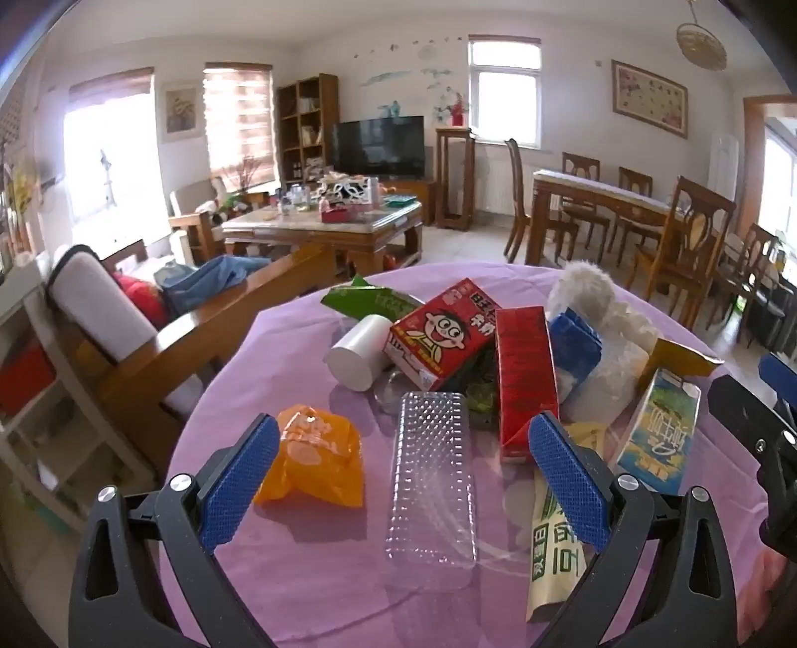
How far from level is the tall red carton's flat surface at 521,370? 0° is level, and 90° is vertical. 23°
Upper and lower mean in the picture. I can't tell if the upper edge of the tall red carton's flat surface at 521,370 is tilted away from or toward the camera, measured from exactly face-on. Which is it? away
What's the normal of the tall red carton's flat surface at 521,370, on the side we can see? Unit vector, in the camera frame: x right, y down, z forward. (-0.30, -0.59, -0.75)
